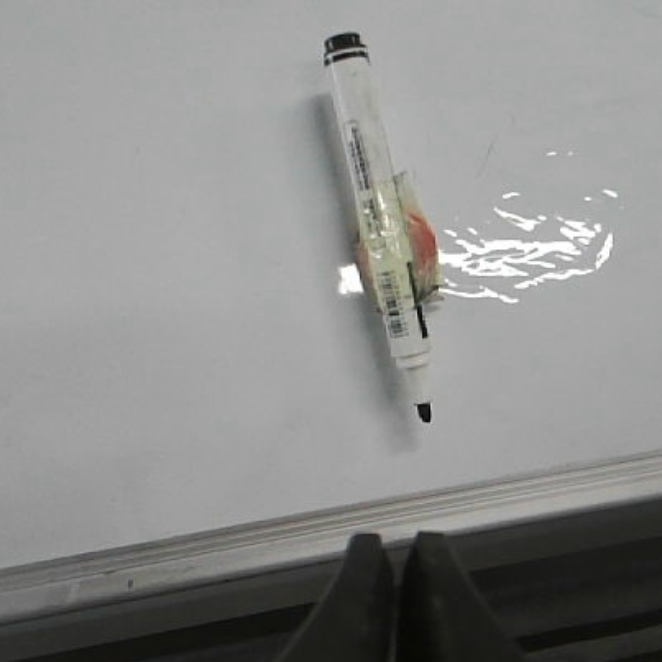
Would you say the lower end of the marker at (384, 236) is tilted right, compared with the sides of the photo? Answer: yes
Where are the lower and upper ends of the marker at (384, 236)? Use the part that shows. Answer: (425, 422) and (340, 34)
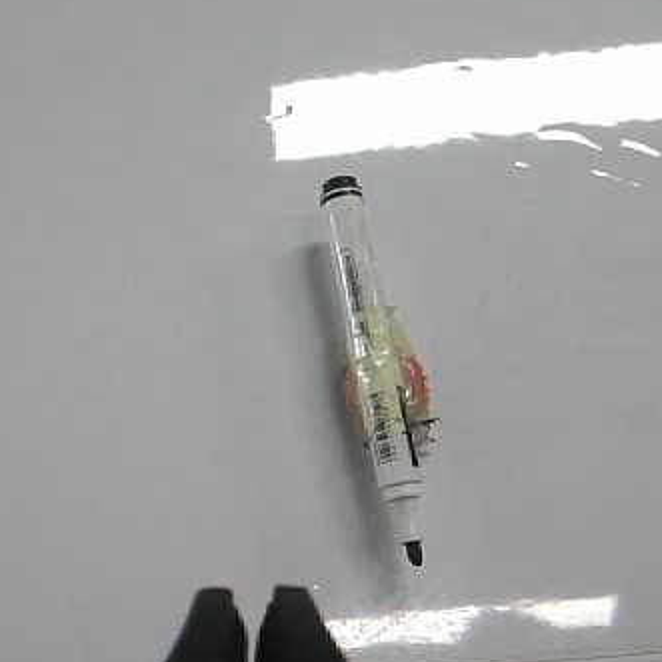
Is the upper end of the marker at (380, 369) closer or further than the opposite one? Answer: further
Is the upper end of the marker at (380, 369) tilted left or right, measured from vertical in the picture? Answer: left
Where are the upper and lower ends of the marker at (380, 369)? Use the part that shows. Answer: (339, 176) and (422, 564)
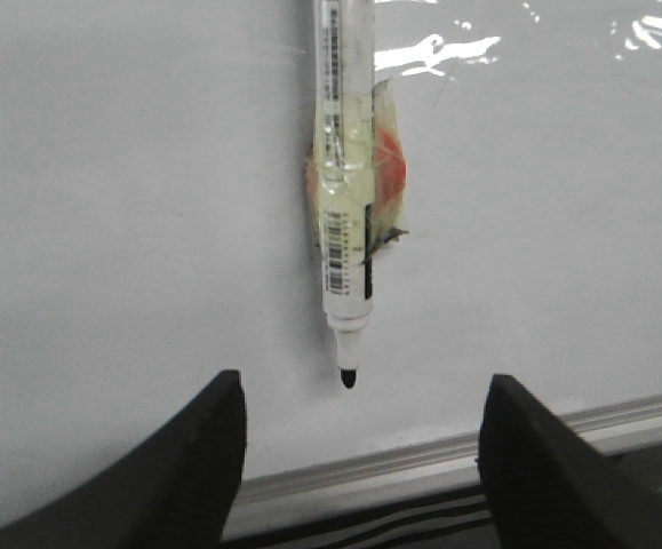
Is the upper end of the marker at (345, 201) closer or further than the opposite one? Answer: closer
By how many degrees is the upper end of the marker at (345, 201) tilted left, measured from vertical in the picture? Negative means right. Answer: 0
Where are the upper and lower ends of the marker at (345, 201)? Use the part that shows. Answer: (344, 0) and (345, 388)
